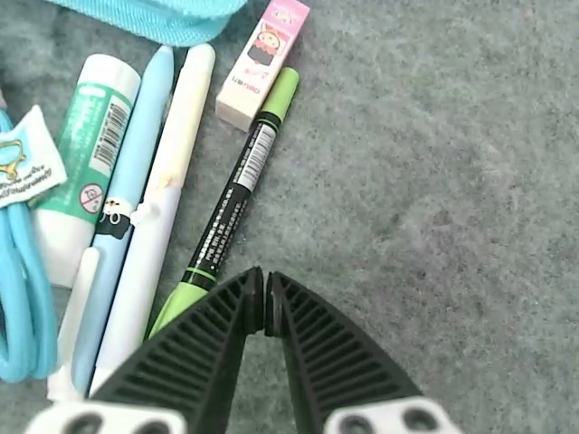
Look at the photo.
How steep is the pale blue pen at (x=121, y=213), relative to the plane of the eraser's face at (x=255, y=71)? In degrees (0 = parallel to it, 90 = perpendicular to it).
1°
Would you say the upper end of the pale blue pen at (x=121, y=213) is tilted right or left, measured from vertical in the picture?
Right
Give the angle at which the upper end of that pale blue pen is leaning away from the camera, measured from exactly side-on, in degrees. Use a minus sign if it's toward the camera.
15
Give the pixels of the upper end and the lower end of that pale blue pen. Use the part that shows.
(x=165, y=45) and (x=73, y=393)
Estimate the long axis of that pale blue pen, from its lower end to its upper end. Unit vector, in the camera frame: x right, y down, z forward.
(0.13, -0.95, 0.29)
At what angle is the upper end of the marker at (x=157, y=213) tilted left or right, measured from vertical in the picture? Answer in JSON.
{"direction": "right", "degrees": 15}
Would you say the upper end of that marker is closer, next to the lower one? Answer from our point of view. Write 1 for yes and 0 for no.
0
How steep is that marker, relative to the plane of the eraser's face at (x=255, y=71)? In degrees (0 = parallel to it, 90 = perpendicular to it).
1°
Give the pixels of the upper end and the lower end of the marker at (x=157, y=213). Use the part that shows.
(x=204, y=43) and (x=107, y=395)
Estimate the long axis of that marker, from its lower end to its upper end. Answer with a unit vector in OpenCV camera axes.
(0.18, -0.95, 0.26)
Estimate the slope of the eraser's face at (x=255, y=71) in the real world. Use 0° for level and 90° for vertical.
3°
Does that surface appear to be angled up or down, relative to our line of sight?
Up
